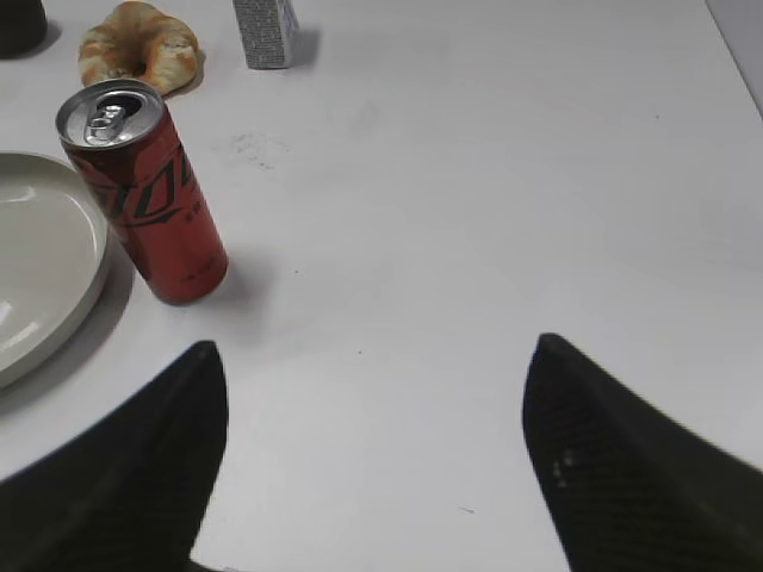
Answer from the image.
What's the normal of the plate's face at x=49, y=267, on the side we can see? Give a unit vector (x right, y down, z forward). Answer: (-0.10, -0.49, -0.86)
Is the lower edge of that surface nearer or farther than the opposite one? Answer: nearer
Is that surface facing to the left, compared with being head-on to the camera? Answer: yes
